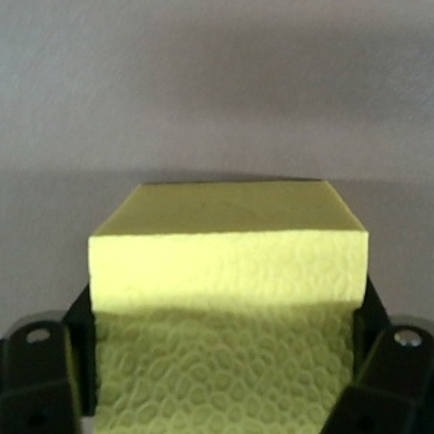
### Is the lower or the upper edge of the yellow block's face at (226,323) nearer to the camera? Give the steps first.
Normal (right, down, forward): [0.00, 0.28, -0.96]
Result: the upper edge

